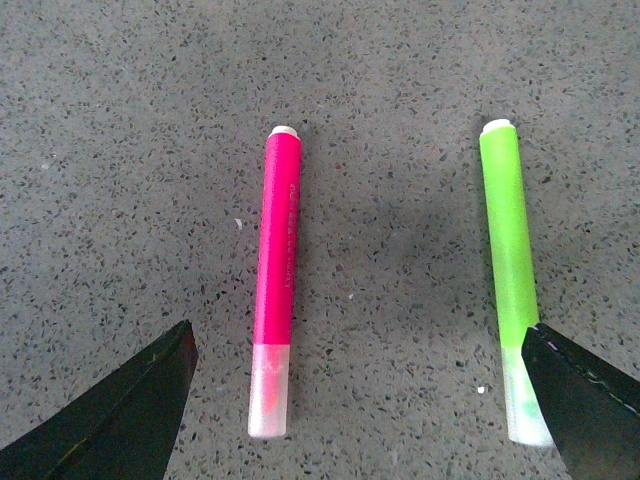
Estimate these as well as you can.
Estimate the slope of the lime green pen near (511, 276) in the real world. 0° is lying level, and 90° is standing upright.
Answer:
2 degrees.
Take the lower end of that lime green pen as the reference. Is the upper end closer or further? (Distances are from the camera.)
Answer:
Further.
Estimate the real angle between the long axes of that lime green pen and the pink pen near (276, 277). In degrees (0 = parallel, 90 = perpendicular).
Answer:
1 degree.
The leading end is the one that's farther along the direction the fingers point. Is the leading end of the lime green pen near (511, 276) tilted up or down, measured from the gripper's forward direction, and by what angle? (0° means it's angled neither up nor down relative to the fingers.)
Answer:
48 degrees up.
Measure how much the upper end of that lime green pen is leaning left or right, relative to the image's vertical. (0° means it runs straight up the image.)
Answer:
4 degrees left.
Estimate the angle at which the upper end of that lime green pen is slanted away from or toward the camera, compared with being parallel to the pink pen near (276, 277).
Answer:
1 degree toward the camera.
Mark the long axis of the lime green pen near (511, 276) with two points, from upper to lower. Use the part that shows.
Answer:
(500, 119) and (521, 443)
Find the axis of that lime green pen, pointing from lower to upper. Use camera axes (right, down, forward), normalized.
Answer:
x=0.03, y=-0.98, z=0.22
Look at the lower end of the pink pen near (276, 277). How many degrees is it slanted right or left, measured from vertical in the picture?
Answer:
4 degrees left.
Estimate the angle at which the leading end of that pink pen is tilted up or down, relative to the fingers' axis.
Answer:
48 degrees up.
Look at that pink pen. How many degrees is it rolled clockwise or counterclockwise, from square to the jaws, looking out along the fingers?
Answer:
2 degrees clockwise.
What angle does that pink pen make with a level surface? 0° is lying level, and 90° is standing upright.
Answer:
1 degree.
